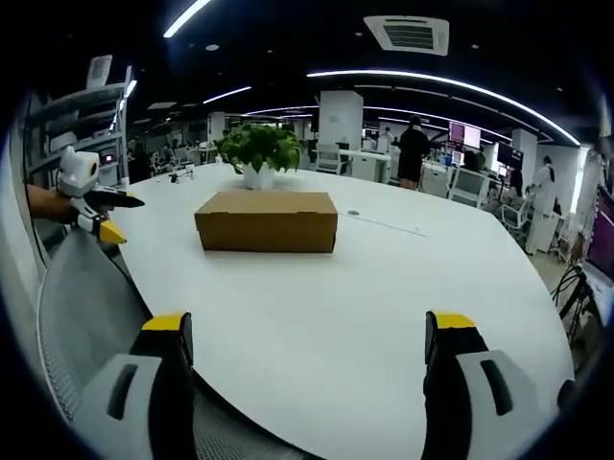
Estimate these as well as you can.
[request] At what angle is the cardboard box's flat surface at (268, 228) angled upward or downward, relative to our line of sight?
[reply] 28° downward
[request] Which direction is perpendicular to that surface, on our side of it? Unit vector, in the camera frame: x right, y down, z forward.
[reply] x=0.04, y=0.47, z=-0.88
